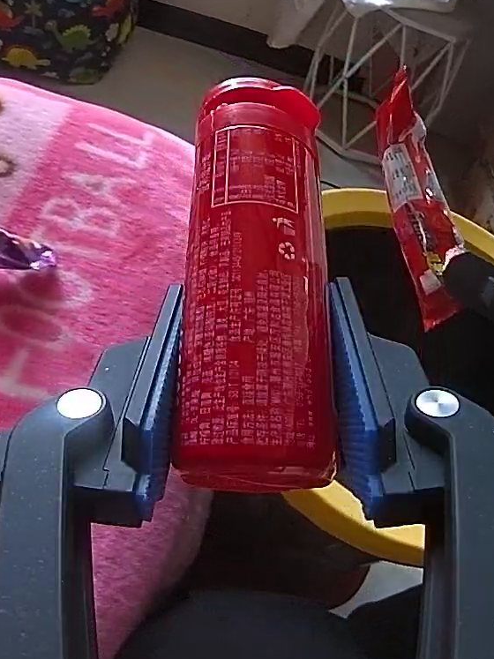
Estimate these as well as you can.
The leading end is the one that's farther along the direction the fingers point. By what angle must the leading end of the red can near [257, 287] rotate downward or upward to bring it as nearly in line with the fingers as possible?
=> Turn it down by 39 degrees.
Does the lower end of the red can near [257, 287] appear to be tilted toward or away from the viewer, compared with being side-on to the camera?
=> Toward.
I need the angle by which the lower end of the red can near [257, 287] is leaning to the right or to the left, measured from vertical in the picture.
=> Right by 1 degree.
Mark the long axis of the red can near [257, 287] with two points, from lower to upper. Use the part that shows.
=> [259, 493] and [254, 78]
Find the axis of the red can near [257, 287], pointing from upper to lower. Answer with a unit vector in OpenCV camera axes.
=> x=0.00, y=0.94, z=-0.33
